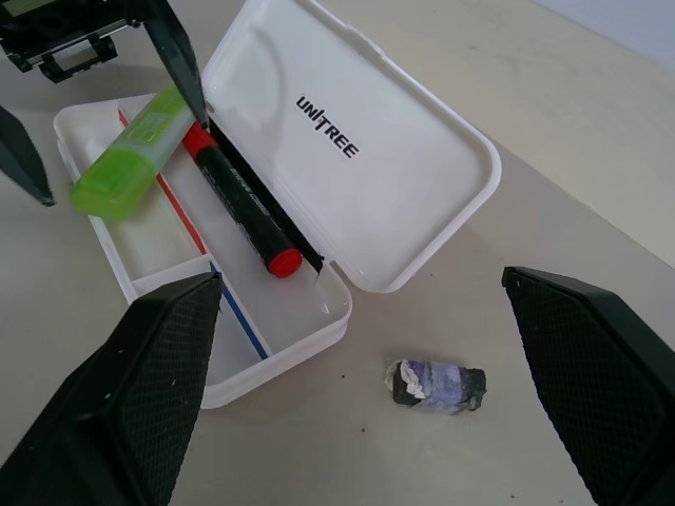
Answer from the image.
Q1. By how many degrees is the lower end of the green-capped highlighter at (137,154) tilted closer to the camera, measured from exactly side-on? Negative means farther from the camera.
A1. 40

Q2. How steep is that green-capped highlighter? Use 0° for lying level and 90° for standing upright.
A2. 4°.

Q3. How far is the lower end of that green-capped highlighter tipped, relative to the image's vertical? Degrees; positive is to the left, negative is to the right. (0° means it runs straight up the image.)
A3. 36

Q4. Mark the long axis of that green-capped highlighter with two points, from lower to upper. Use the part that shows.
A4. (91,218) and (183,93)

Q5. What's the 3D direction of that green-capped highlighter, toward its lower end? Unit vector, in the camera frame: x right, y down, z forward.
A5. [-0.17, 0.77, -0.61]

